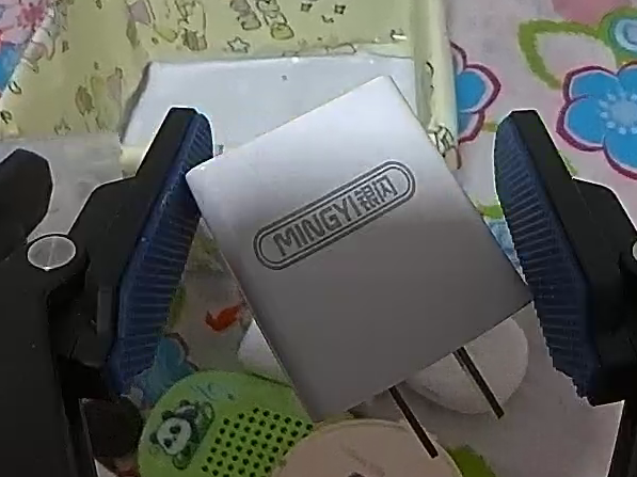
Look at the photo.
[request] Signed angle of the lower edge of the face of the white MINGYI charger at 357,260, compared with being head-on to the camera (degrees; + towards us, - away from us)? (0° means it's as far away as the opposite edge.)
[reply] 6
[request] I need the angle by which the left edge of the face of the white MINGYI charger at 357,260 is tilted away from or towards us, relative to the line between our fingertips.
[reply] Away from us by 1 degree
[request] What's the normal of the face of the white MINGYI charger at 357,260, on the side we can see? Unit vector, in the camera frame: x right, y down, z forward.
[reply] x=-0.06, y=-0.14, z=-0.99
